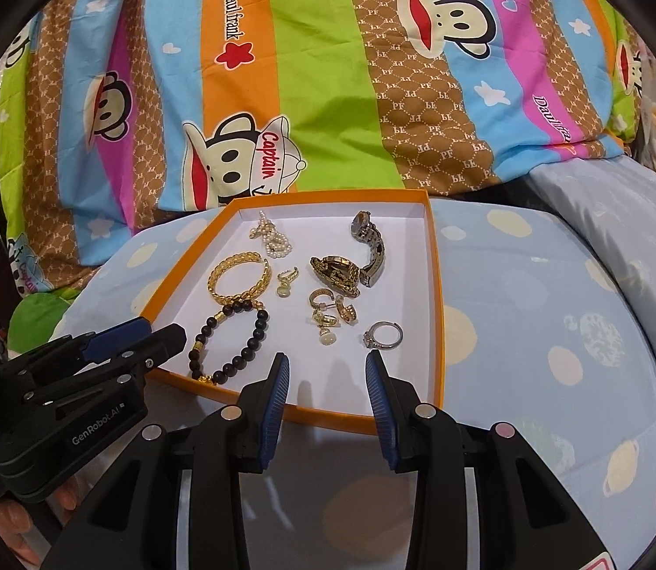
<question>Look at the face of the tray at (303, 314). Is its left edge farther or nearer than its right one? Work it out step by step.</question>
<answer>Normal (right, down, forward): x=-0.14, y=-0.72, z=-0.68
Result: farther</answer>
